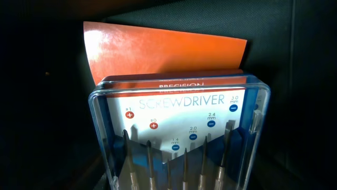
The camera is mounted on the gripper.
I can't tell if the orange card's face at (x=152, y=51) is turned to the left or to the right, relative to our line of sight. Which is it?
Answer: to the left
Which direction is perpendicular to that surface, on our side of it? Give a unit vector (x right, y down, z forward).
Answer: (-0.10, 0.33, -0.94)
